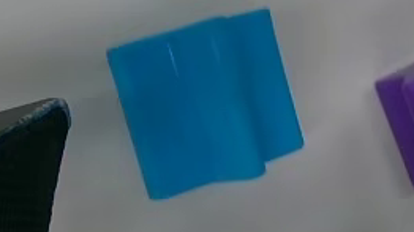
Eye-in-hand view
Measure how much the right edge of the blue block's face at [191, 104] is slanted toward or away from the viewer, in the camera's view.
2 degrees toward
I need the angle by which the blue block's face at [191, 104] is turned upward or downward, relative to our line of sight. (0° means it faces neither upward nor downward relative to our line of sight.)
0 degrees
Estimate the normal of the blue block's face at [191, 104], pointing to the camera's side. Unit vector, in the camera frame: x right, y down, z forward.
x=-0.02, y=0.02, z=-1.00
